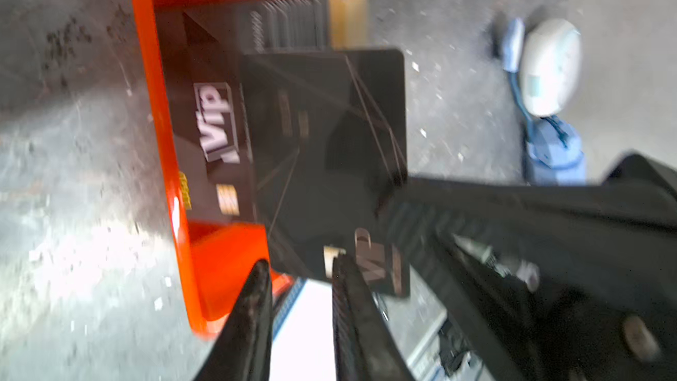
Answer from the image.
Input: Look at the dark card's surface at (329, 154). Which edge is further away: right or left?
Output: The left edge.
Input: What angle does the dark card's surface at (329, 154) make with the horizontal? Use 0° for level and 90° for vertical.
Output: 65 degrees.
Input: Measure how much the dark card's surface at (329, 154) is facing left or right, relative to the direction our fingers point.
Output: Left by 27 degrees.
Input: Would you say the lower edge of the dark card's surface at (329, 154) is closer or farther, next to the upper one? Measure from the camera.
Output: Farther.
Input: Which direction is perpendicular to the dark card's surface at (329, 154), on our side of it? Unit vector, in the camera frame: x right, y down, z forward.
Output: (-0.35, 0.47, -0.81)
